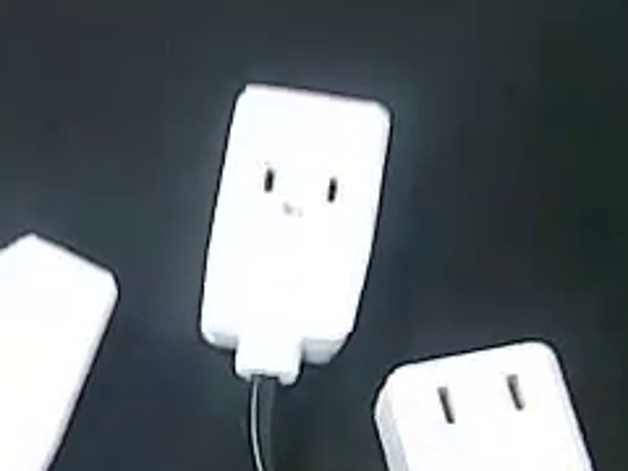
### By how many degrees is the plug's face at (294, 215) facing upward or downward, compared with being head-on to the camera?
Up by 17°

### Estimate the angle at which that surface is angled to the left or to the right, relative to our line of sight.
Right by 9°

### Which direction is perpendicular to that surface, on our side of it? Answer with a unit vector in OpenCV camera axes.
(0.17, -0.27, -0.95)

